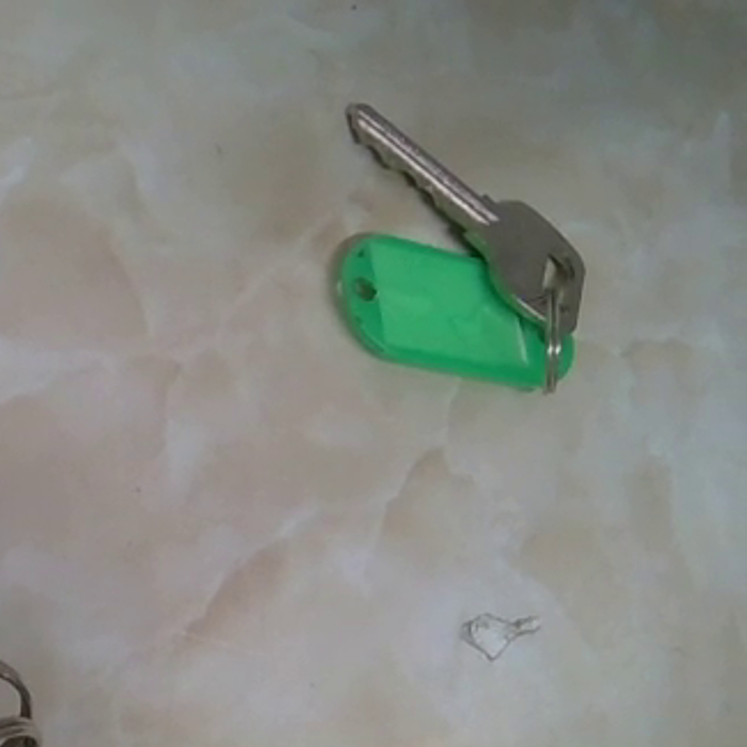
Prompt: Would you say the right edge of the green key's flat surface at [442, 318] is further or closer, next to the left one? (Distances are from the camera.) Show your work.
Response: Normal (right, down, forward): [0.65, -0.36, -0.67]
Result: Further

